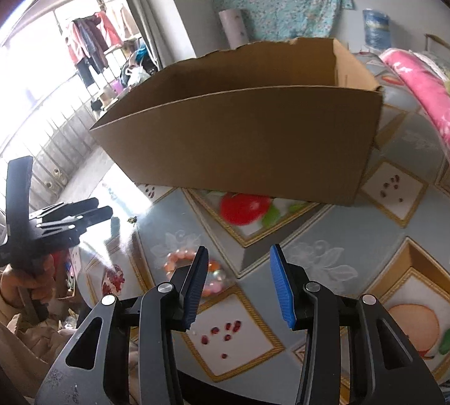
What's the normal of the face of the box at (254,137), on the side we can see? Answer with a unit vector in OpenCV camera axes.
(-0.32, 0.84, -0.43)
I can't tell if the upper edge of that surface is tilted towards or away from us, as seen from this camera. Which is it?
towards us
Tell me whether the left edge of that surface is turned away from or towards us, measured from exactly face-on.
away from us
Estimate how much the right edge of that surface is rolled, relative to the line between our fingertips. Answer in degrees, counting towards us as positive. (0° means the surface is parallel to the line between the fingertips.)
17
